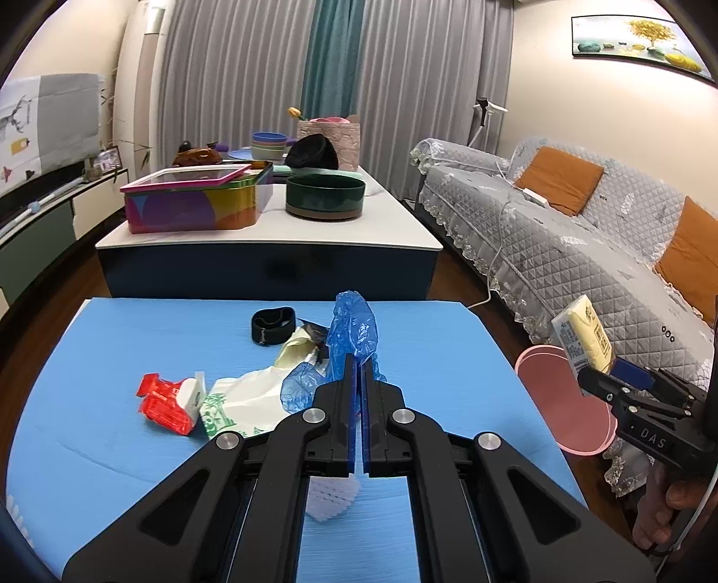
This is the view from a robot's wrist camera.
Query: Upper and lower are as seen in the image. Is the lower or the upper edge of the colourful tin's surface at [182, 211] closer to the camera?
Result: the upper edge
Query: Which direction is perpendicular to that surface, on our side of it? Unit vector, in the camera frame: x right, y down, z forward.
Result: x=0.13, y=0.59, z=-0.80
